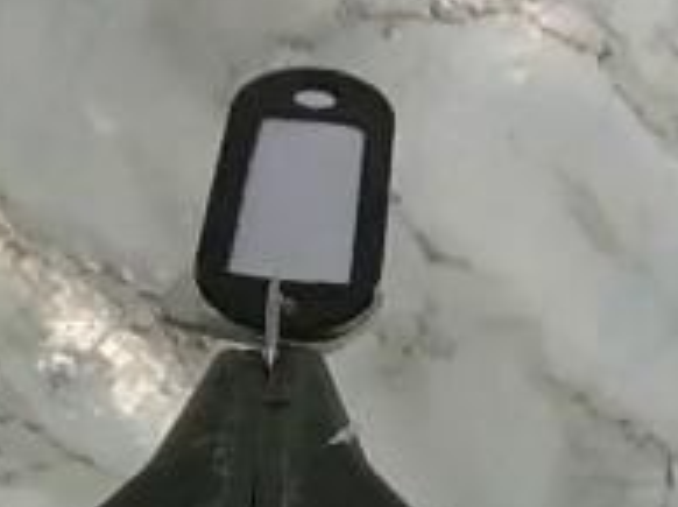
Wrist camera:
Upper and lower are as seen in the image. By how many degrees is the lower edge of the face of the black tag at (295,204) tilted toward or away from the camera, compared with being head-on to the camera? 48° toward the camera
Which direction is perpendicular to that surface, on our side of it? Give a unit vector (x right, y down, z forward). (0.05, -0.72, -0.69)
